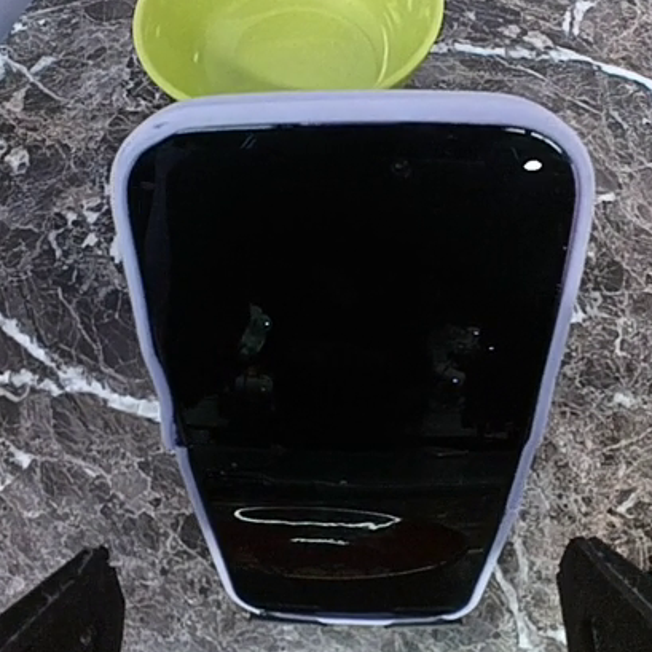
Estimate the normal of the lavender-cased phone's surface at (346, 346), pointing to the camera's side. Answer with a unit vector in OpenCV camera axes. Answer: (-0.06, 0.57, -0.82)
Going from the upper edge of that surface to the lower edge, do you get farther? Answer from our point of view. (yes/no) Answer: Yes.
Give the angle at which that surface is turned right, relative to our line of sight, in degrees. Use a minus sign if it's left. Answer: -2
